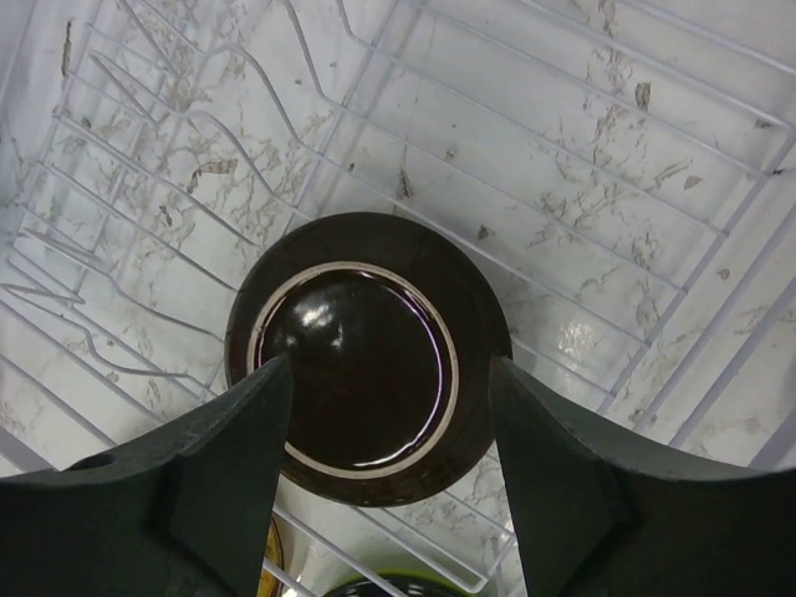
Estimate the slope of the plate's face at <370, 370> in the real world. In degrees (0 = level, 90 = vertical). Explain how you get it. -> Normal (right, down, forward): (-0.27, 0.08, -0.96)
Up: (-0.25, 0.10, -0.96)
Result: 2°
